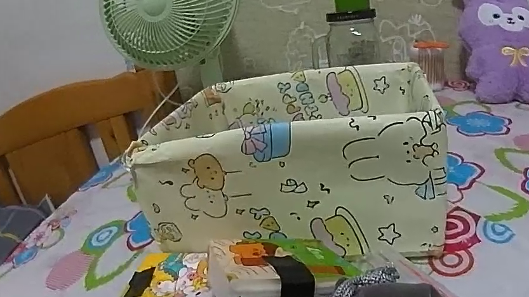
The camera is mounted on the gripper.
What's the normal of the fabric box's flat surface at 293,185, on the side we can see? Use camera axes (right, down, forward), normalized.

[-0.20, 0.41, -0.89]

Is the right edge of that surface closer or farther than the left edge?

closer

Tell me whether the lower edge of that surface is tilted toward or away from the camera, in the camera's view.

away

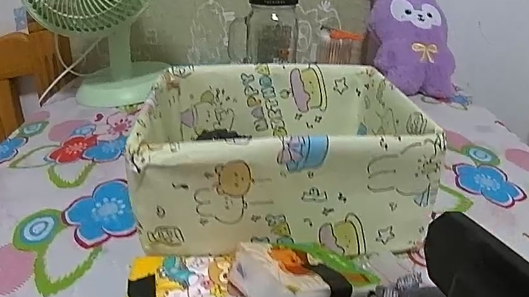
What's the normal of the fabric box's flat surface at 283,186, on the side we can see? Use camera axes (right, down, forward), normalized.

[0.13, 0.48, -0.86]

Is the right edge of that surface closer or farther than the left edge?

farther

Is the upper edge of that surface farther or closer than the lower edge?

closer

